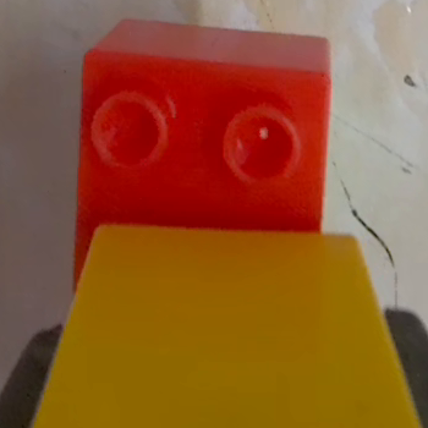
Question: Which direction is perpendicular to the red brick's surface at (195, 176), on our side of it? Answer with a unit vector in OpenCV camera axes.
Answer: x=-0.01, y=0.33, z=-0.94

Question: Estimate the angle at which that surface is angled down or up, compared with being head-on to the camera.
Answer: down by 17 deg

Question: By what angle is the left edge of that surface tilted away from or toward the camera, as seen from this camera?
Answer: away by 2 deg

